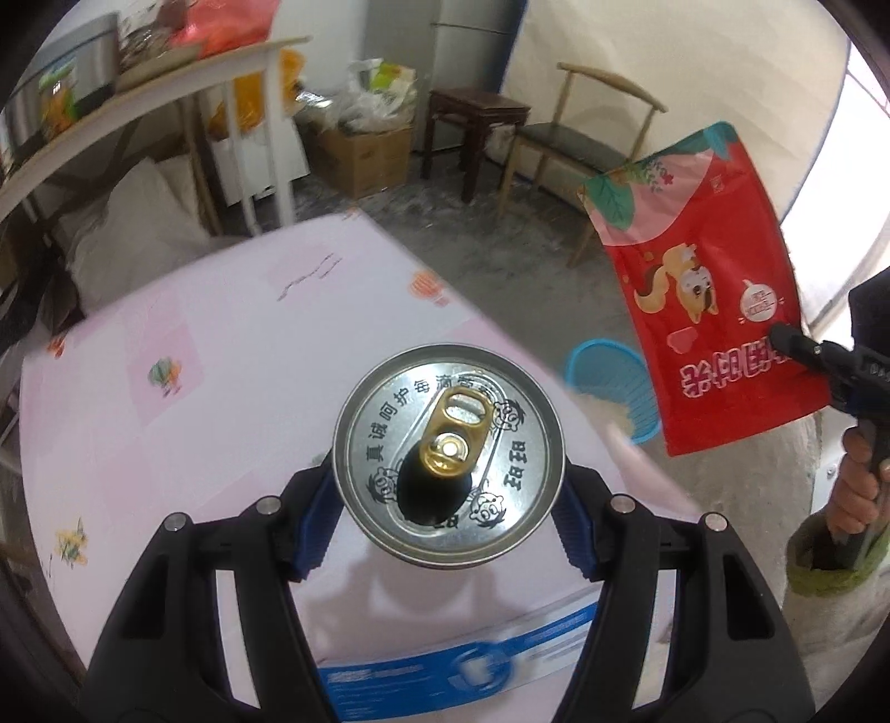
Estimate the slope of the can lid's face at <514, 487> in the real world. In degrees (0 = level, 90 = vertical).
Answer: 12°
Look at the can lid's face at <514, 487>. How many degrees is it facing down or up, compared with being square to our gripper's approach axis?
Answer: Up by 41°
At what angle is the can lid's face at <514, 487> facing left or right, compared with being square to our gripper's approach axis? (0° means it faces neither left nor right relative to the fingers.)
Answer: 0°
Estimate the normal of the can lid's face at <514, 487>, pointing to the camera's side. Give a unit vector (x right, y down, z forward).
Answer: [0.01, -0.41, -0.91]
